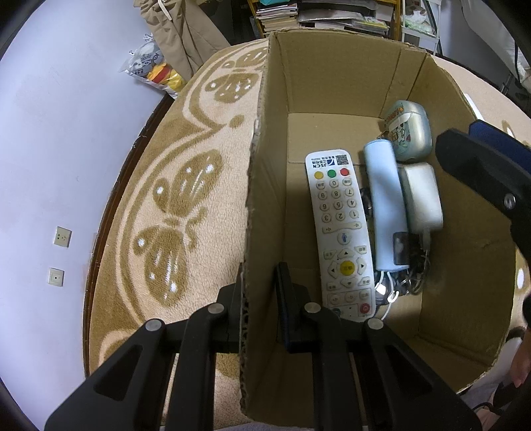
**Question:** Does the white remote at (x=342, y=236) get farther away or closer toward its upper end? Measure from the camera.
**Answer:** Farther away

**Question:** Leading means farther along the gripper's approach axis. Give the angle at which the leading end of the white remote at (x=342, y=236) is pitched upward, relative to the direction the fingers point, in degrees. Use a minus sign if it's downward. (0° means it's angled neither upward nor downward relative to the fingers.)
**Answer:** 57

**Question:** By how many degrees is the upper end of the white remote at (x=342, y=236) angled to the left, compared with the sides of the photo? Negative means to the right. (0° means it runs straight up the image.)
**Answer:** 9

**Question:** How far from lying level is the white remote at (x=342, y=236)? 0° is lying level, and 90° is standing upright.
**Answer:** 3 deg

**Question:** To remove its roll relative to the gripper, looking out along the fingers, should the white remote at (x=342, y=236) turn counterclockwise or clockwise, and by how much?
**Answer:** Turn it CW by 5 deg

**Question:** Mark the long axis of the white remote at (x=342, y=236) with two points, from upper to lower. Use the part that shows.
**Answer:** (x=324, y=149) and (x=350, y=323)

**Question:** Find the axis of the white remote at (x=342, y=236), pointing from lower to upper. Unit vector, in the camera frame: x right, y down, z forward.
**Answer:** (-0.07, -0.95, 0.30)

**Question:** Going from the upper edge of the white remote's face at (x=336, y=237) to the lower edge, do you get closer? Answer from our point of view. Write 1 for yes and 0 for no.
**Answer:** 1

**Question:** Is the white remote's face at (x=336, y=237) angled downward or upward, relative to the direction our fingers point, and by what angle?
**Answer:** Up by 32 deg

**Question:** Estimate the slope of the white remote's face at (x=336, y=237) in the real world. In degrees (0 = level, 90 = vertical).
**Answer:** 3 deg

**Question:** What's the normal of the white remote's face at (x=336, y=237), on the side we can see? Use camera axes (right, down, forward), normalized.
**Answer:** (-0.28, -0.27, -0.92)

